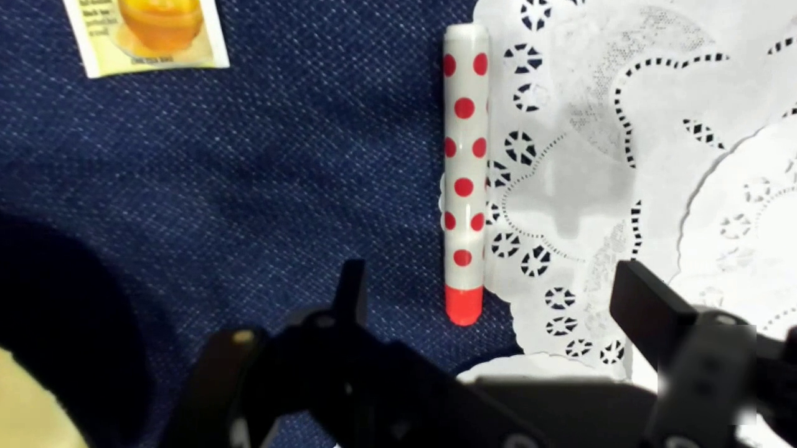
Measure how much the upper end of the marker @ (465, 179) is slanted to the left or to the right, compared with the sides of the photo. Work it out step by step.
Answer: Ends: upper (469, 24); lower (461, 325)
Result: to the right by 1 degree
